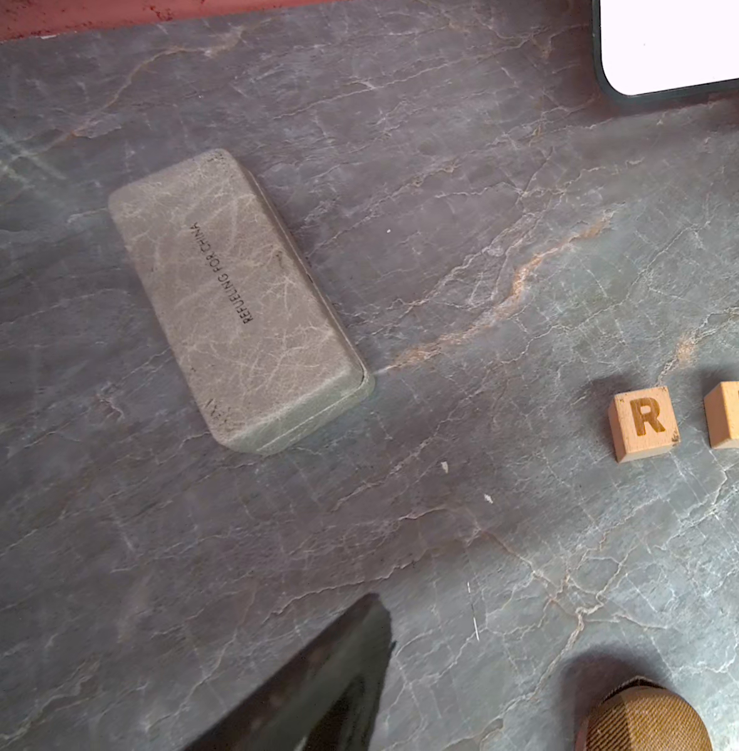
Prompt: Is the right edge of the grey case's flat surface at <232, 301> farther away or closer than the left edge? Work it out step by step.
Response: Normal (right, down, forward): (-0.36, -0.34, -0.87)
Result: Closer

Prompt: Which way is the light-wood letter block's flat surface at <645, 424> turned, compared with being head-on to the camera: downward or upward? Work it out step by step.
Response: Normal (right, down, forward): (-0.37, -0.33, -0.87)
Result: Up

